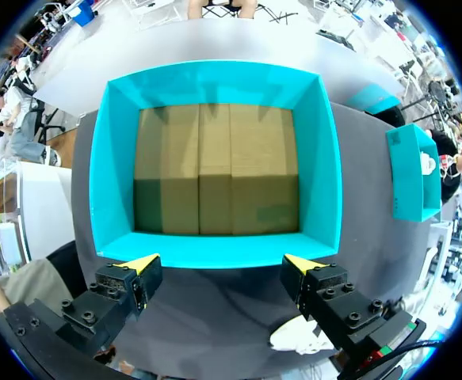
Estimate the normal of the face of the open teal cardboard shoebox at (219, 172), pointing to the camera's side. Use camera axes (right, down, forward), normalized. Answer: [0.06, -0.01, -1.00]
